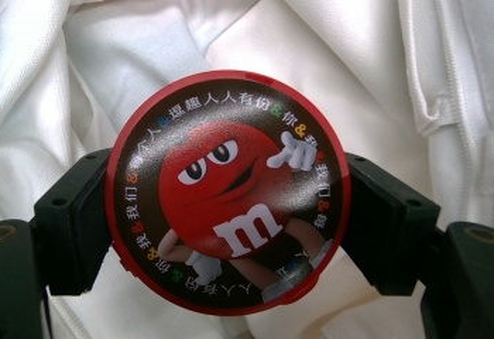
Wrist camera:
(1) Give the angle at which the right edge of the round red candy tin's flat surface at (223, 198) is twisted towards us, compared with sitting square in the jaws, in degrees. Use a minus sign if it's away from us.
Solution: 0
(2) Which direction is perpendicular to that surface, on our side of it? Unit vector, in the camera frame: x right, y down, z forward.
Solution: [0.15, 0.01, -0.99]
